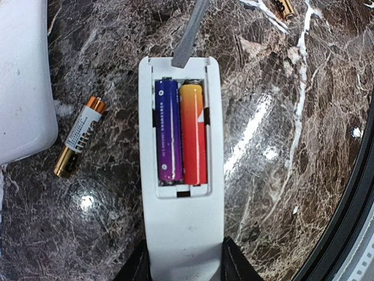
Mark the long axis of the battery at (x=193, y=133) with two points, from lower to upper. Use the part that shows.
(x=196, y=184) and (x=189, y=81)

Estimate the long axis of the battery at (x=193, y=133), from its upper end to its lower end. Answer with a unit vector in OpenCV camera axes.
(0.06, 1.00, 0.00)

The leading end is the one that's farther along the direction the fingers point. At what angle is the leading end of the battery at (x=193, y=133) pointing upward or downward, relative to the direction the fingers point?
66° up.

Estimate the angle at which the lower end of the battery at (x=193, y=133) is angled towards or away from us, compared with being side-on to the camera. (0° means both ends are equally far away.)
2° towards.

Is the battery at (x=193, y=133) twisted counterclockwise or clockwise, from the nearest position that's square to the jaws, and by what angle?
3° CCW.

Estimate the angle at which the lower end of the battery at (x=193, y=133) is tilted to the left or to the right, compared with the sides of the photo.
4° right.

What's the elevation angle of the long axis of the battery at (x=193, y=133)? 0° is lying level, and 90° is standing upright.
1°.

